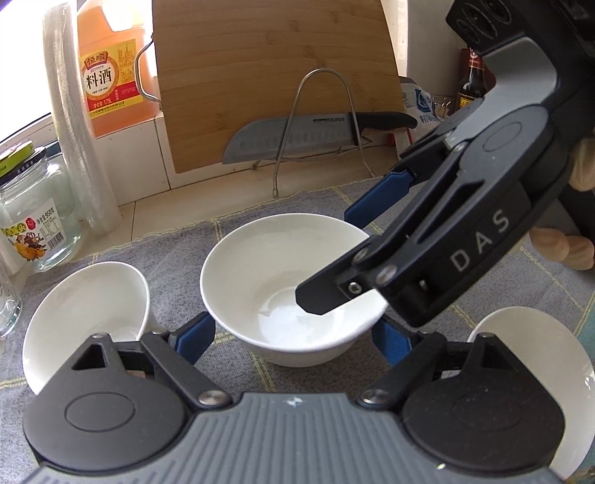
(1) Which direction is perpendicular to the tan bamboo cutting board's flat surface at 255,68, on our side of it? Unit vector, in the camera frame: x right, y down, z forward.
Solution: x=0.44, y=0.26, z=-0.86
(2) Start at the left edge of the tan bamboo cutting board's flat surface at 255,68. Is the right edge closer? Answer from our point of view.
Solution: nope
